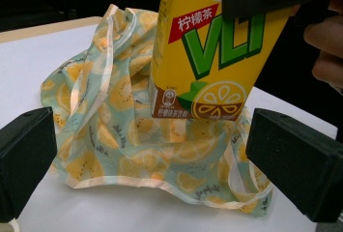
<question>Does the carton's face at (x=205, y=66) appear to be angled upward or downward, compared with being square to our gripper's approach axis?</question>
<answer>downward</answer>
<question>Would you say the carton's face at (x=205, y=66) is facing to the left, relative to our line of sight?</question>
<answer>no</answer>
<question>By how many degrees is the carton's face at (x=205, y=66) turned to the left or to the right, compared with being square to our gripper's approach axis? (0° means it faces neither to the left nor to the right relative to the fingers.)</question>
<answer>1 degree to the left</answer>
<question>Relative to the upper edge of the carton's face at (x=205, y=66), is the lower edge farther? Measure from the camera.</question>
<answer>yes</answer>
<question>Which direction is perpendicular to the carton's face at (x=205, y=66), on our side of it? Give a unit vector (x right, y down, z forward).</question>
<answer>(0.11, 0.57, -0.82)</answer>
